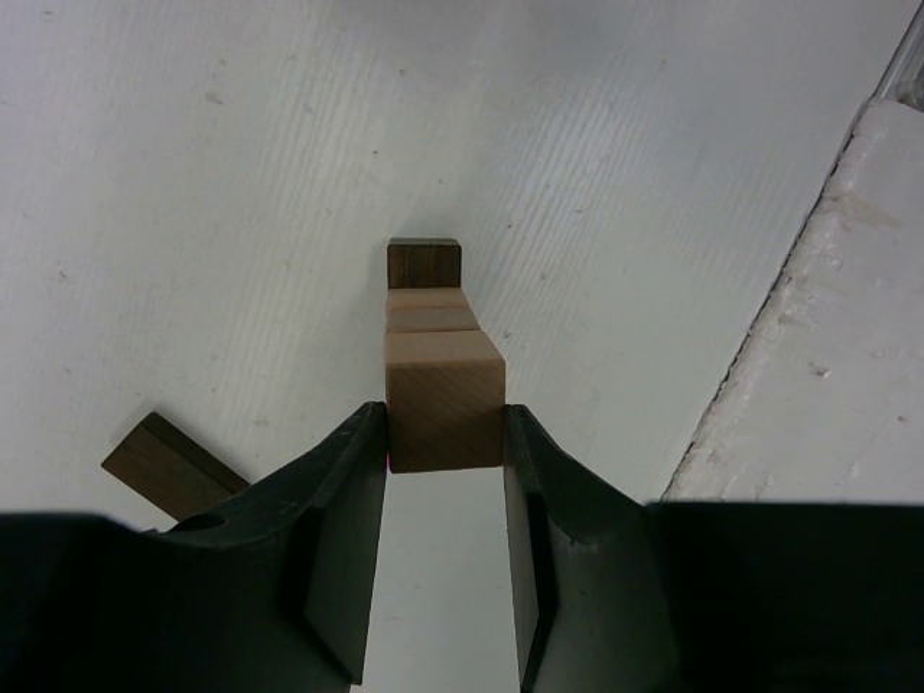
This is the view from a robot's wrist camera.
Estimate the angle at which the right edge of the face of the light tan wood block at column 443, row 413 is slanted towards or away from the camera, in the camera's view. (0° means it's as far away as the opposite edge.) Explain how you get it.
Normal (right, down, forward): (0.12, 0.22, -0.97)
Result: 6° away from the camera.

